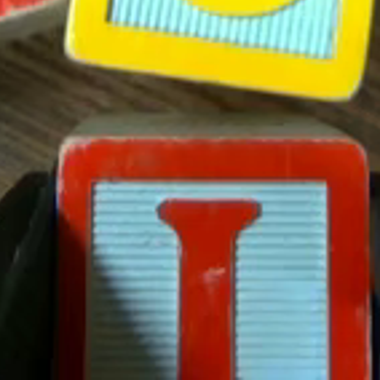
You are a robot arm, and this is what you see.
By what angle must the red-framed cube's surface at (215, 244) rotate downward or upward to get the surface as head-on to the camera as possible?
Turn it up by 13°.
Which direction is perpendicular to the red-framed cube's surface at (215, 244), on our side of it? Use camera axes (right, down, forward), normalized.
x=-0.01, y=0.17, z=-0.99
